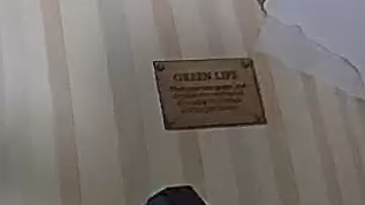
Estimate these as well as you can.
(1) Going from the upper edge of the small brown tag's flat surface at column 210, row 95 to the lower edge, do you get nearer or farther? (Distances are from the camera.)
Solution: nearer
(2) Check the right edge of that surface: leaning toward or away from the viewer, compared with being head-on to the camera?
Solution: away
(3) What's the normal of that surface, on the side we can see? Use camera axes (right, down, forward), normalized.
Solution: x=0.32, y=-0.44, z=-0.84
